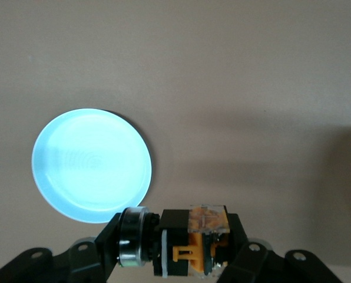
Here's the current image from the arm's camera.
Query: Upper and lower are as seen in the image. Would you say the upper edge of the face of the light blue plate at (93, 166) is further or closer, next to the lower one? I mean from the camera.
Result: Closer.
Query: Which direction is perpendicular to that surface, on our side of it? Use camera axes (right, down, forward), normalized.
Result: (-0.05, 0.18, -0.98)
